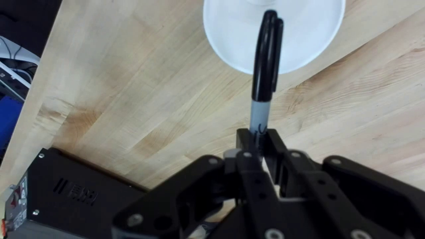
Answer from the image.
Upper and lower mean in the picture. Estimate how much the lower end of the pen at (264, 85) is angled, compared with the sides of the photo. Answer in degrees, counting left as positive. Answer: 8
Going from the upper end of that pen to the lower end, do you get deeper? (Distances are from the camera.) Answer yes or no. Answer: yes
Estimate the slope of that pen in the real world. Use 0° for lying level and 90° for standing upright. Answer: 24 deg
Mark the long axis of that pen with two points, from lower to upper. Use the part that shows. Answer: (254, 153) and (275, 10)
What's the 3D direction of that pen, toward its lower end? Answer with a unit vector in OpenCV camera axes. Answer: (-0.05, 0.91, 0.41)
